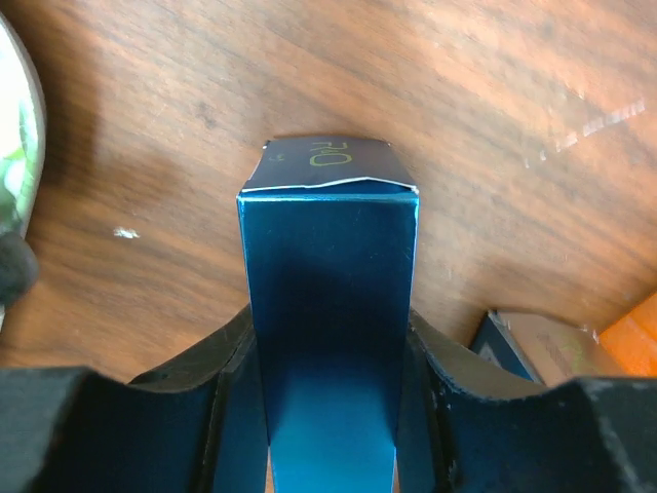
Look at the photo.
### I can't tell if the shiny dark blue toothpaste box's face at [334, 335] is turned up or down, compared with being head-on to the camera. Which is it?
down

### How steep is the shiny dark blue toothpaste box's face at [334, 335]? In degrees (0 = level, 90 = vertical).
2°

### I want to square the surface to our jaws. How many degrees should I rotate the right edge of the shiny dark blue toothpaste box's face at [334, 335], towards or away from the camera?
turn it 1° towards the camera

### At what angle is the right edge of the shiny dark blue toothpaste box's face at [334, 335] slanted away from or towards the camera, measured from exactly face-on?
0°

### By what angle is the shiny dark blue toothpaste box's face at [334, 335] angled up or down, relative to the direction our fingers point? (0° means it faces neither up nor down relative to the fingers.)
23° up

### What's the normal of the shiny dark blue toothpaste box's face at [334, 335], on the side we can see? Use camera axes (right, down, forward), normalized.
x=-0.01, y=0.44, z=-0.90

